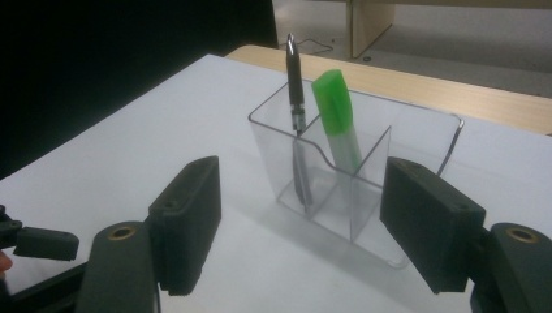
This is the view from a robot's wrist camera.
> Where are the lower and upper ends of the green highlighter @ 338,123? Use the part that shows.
349,174 and 327,71
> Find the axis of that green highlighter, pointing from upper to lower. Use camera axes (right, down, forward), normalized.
[0.30, 0.83, 0.48]
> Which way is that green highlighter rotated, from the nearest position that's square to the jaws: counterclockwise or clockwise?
counterclockwise
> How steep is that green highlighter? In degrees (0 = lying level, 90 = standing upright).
75°
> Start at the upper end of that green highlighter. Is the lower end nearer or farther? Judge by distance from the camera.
farther
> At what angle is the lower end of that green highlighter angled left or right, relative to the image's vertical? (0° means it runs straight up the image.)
right by 12°
